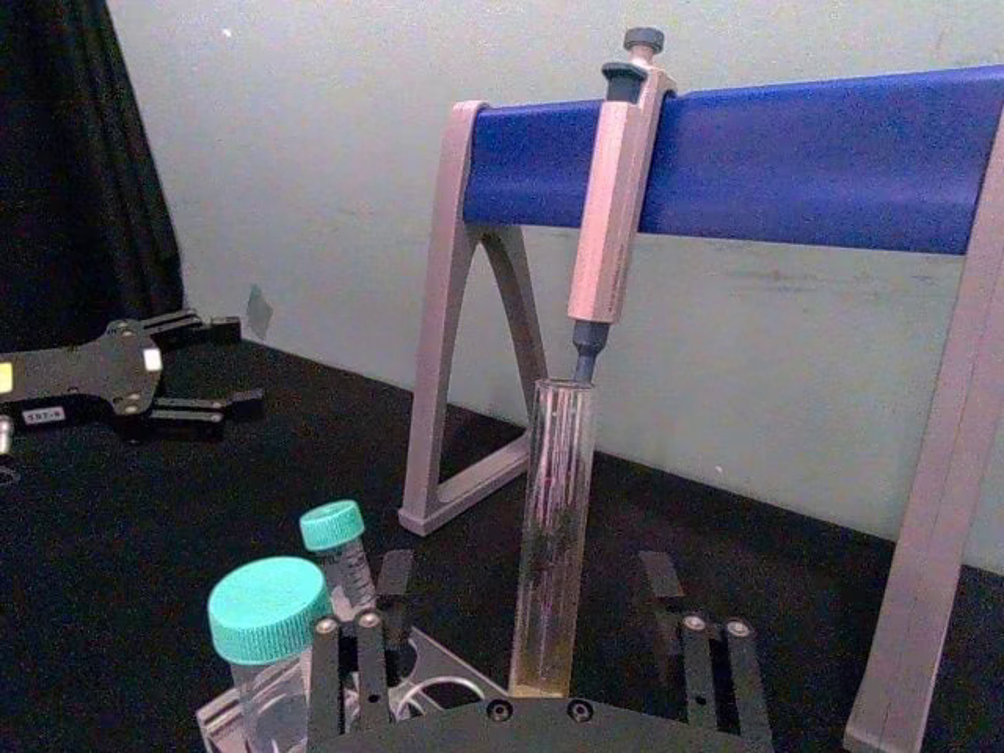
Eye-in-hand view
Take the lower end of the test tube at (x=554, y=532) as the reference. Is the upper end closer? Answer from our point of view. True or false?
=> True
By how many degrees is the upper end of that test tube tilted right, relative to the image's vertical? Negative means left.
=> 5
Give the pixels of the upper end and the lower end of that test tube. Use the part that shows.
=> (x=568, y=382) and (x=538, y=698)
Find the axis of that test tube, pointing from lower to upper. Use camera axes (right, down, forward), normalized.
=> (0.07, -0.99, -0.15)
